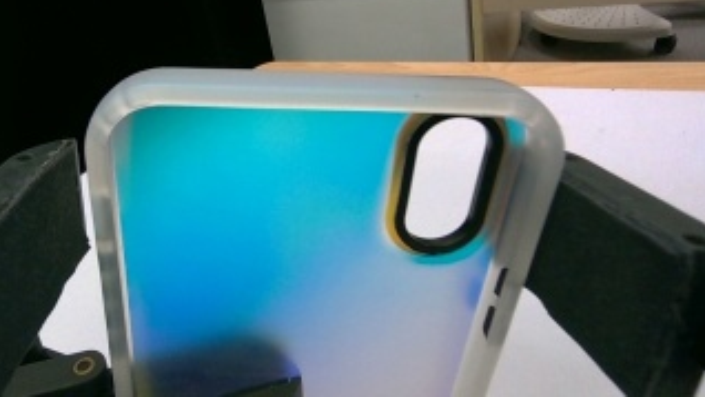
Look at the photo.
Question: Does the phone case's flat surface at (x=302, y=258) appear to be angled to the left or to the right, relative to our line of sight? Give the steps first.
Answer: Normal (right, down, forward): [0.23, 0.54, -0.81]
Result: to the right

